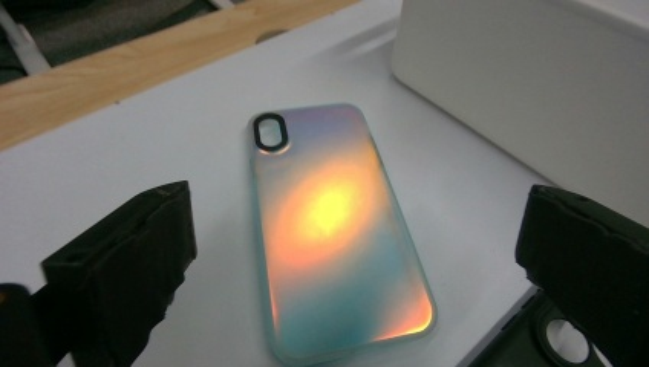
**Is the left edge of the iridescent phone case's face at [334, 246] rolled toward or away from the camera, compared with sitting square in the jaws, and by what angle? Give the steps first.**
Normal (right, down, forward): [0.07, -0.53, -0.84]
Line between the fingertips: [1.00, 0.00, 0.00]
Result: Toward the camera by 4 deg

